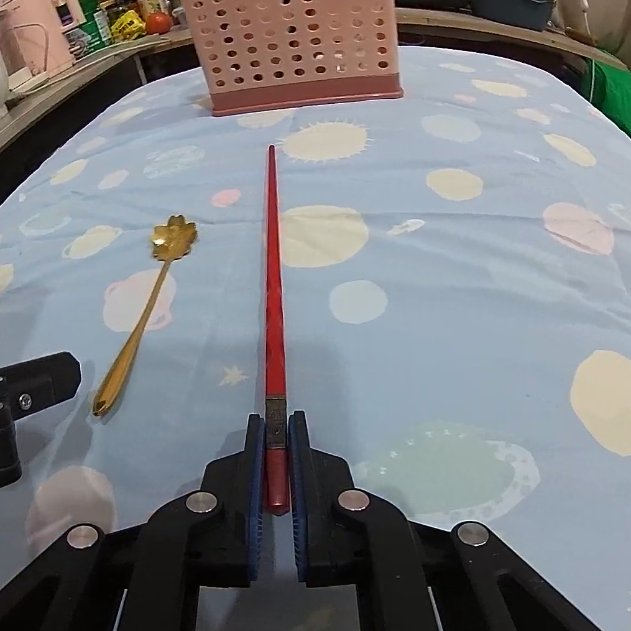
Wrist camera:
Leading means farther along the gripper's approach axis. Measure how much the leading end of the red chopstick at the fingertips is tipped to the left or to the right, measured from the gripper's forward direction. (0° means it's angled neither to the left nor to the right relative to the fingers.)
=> to the left by 1°
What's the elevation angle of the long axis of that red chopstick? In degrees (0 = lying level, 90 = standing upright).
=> 2°
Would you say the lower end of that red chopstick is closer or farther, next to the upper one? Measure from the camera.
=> closer
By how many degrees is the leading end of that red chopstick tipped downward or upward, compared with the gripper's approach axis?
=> upward by 36°
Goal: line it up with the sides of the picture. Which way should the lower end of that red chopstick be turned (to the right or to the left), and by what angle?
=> turn it to the left by 1°
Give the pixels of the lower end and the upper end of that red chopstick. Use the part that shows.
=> <278, 514> and <271, 145>
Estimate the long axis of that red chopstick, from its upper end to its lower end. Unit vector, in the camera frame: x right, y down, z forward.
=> (0.08, 0.74, -0.66)
